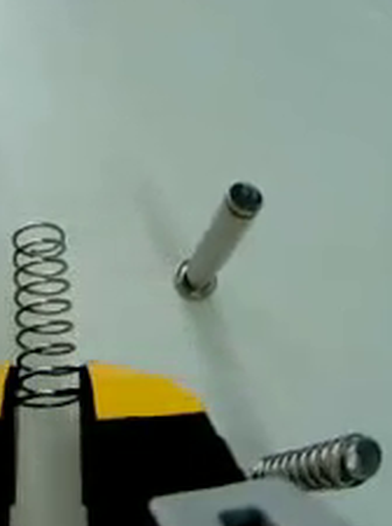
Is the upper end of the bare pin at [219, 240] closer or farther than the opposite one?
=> closer
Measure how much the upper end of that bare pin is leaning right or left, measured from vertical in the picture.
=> right by 32°
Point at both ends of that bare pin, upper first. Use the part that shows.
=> [253, 184] and [184, 294]
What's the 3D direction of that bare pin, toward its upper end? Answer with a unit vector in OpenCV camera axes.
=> (0.28, -0.45, -0.84)
